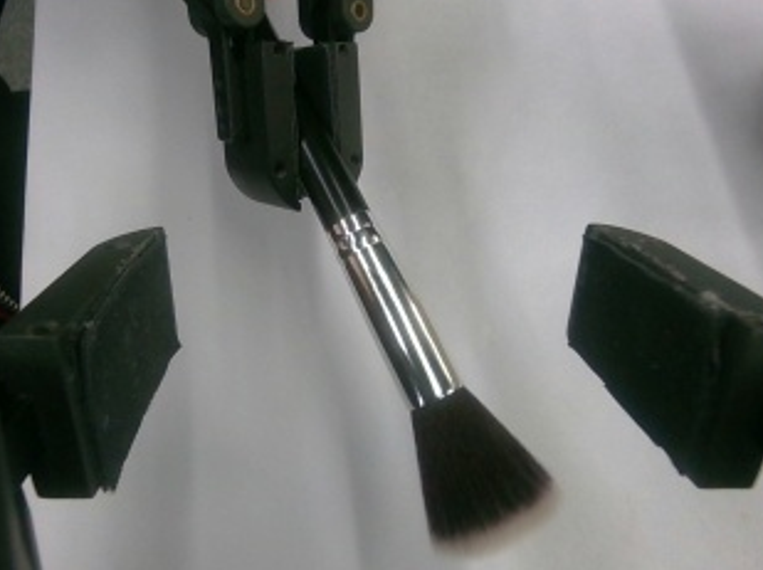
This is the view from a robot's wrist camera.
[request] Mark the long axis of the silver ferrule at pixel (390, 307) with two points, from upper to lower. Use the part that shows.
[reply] (345, 217) and (436, 400)
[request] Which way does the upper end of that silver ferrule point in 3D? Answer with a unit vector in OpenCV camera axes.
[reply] x=-0.43, y=-0.88, z=0.19
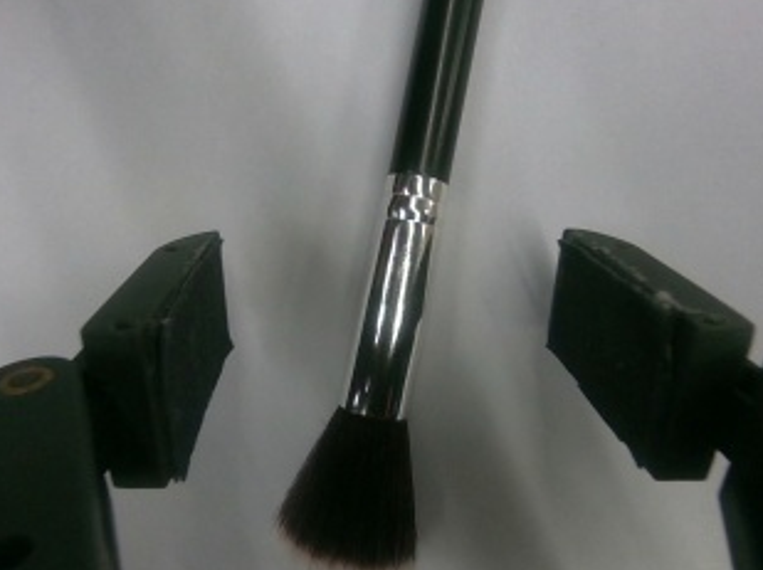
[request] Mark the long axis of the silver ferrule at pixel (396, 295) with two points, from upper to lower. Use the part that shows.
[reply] (418, 174) and (373, 417)
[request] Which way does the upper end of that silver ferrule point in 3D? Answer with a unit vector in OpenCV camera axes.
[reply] x=0.18, y=-0.98, z=0.07
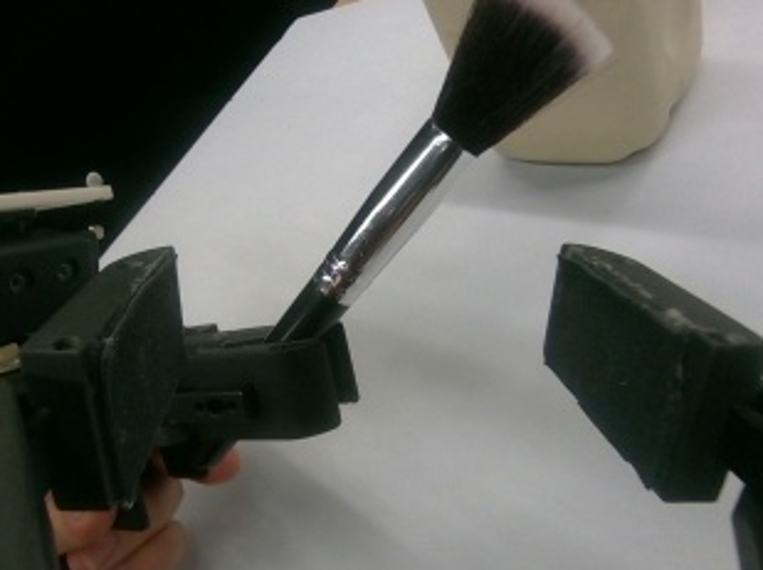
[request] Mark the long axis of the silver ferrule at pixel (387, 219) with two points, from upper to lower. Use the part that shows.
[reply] (453, 140) and (324, 294)
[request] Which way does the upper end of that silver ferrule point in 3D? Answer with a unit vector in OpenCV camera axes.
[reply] x=0.63, y=-0.70, z=-0.34
